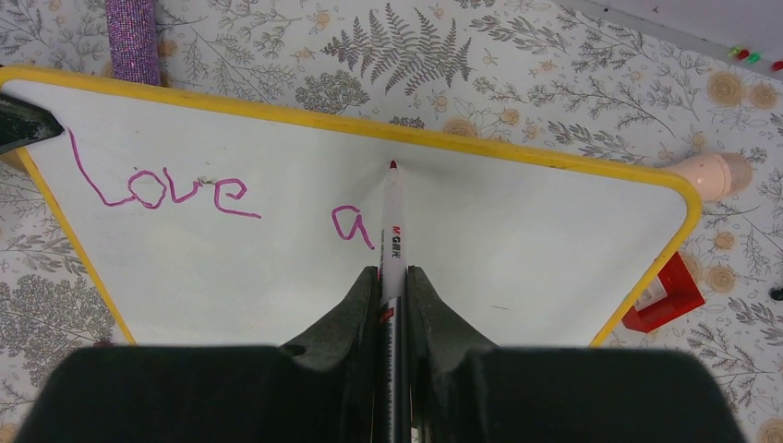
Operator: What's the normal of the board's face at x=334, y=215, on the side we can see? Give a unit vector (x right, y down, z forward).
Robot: x=-0.13, y=0.63, z=-0.77
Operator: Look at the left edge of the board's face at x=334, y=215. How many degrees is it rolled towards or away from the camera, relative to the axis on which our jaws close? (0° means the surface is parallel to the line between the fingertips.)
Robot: 7° away from the camera
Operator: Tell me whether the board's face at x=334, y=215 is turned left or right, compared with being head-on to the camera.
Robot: left
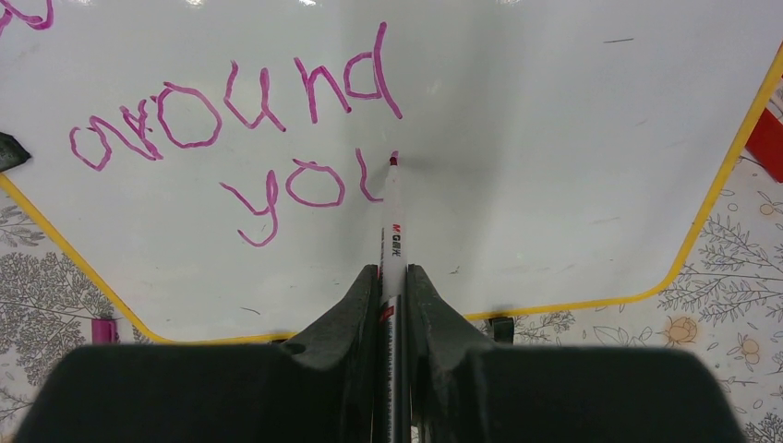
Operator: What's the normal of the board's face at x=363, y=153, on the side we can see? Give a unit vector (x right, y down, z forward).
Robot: x=0.02, y=0.63, z=-0.78
